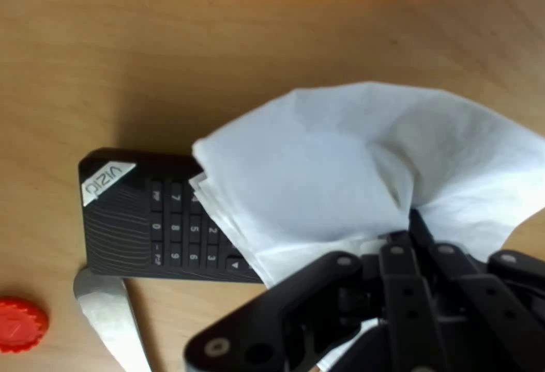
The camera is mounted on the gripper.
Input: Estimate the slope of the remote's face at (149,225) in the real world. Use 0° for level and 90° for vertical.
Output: 6 degrees
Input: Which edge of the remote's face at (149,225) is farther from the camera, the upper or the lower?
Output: the lower edge
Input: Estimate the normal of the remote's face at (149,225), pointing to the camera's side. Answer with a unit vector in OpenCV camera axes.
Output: [0.03, 0.31, -0.95]
